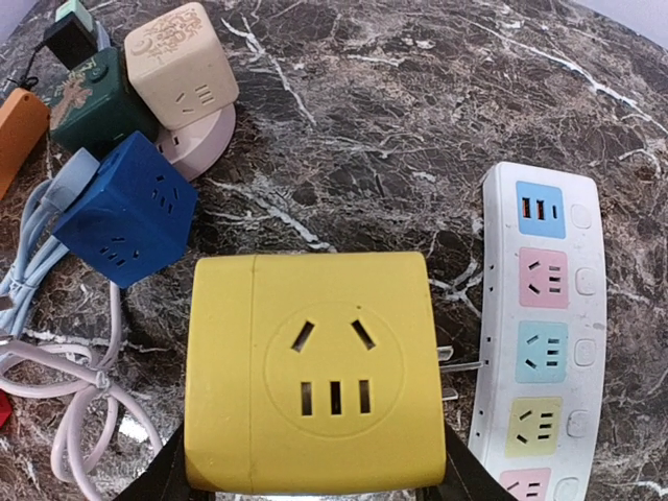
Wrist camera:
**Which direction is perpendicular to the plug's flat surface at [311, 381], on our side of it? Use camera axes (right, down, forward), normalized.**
x=0.04, y=-0.42, z=-0.91

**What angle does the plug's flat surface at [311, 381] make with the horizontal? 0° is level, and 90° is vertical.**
11°

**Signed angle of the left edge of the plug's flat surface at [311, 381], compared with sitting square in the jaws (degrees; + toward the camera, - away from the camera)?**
1

